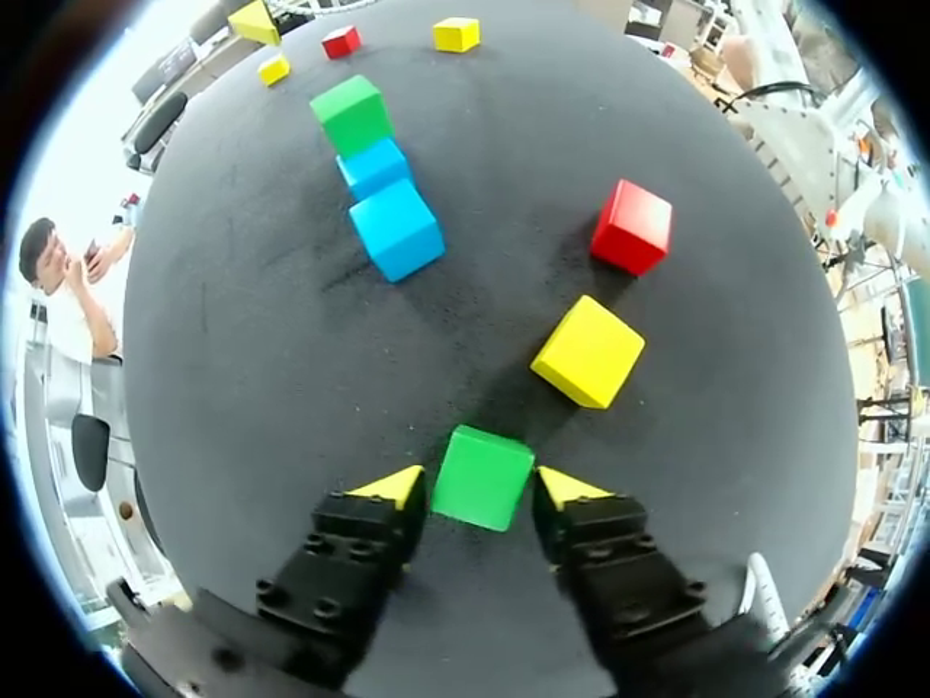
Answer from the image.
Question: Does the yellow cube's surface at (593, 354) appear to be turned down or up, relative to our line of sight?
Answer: up

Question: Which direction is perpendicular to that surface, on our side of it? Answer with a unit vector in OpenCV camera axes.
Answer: [-0.08, -0.17, -0.98]

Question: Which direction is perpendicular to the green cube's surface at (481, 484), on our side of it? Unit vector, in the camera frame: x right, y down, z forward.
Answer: [-0.05, -0.12, -0.99]

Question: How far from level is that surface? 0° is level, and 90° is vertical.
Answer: 3°

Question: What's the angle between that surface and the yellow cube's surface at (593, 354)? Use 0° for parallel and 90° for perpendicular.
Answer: 3°

